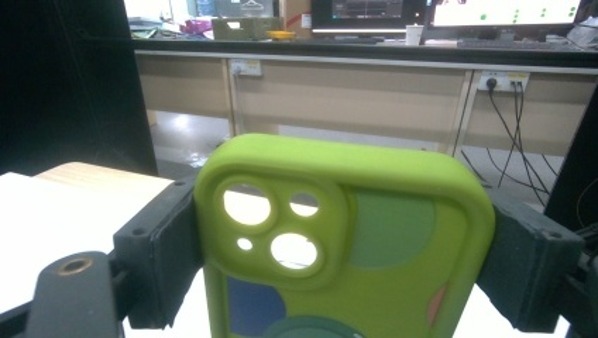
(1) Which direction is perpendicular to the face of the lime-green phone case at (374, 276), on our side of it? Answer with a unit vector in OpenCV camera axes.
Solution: (-0.12, 0.32, -0.94)
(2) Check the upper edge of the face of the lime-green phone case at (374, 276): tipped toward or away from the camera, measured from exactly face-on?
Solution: toward
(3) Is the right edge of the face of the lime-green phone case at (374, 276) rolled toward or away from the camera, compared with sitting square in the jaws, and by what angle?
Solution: toward by 7 deg
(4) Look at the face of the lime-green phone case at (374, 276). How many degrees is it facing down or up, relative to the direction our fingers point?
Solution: down by 2 deg
